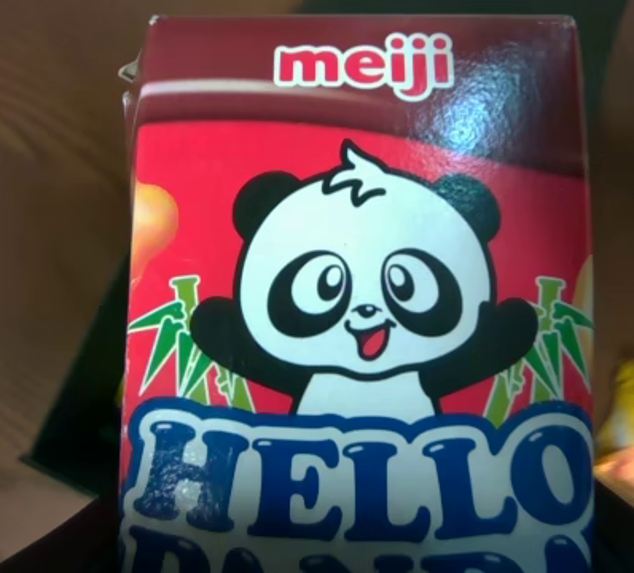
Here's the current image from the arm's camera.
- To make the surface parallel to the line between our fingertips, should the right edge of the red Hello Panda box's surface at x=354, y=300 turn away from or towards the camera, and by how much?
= 0 degrees.
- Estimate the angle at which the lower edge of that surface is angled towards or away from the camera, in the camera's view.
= 6 degrees towards.
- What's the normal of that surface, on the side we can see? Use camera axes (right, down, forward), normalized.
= (-0.07, -0.12, -0.99)
